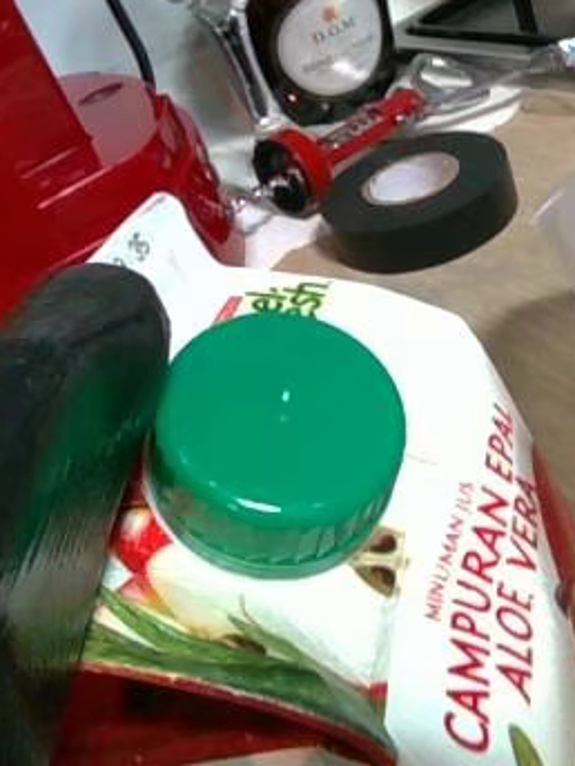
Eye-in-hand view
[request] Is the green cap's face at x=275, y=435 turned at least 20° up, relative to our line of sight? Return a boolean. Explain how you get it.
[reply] Normal (right, down, forward): (0.03, -0.67, -0.74)
Result: True
